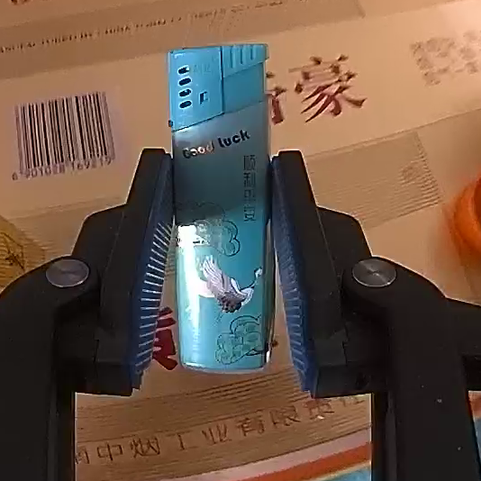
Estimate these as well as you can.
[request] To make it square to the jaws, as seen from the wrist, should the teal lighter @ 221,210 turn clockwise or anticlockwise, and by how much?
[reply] Turn it 3 degrees clockwise
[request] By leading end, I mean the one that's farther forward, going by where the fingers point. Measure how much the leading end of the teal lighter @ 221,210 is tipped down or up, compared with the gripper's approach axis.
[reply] 58 degrees up
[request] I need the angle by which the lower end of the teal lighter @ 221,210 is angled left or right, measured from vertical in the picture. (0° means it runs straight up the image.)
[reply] 3 degrees right
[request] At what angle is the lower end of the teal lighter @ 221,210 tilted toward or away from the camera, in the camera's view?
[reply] 2 degrees away from the camera
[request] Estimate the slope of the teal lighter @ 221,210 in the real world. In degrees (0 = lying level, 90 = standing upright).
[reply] 22 degrees
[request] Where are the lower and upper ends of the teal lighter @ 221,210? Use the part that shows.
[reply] 229,373 and 213,44
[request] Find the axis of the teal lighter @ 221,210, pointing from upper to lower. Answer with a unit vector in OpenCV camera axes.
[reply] (0.05, 0.99, 0.10)
